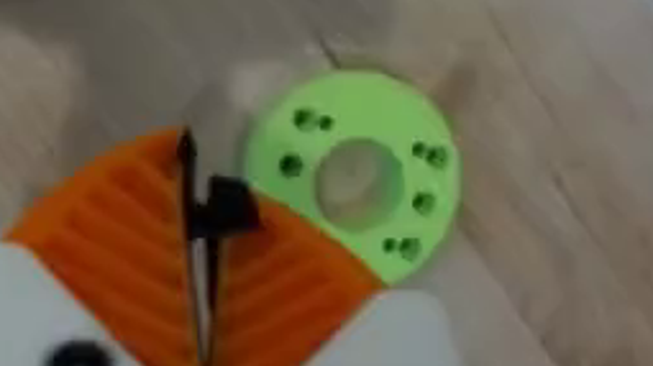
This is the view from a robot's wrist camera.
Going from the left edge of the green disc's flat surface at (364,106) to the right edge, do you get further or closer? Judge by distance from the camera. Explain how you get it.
Normal (right, down, forward): x=0.29, y=0.17, z=-0.94
Result: further

